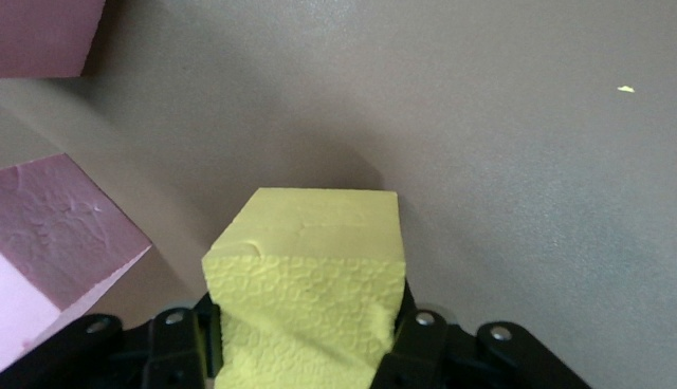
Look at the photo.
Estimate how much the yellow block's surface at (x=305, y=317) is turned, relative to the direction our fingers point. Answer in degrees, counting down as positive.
6
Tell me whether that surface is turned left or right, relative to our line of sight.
left
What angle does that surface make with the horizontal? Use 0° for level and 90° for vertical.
1 degree
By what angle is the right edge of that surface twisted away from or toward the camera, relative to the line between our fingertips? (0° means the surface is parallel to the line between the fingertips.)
toward the camera by 5 degrees
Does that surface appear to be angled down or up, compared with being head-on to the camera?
down
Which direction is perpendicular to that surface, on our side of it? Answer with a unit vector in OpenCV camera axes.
(-0.09, 0.31, -0.95)
